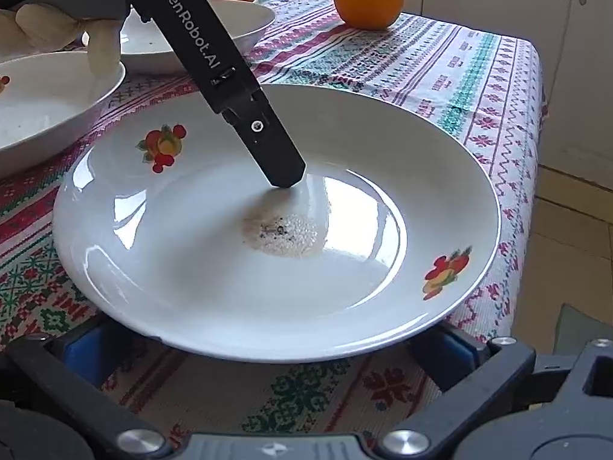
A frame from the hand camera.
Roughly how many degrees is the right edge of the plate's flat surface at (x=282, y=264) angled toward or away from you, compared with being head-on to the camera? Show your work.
Normal (right, down, forward): (0.06, -0.72, -0.69)
Result: Away from me by 2°
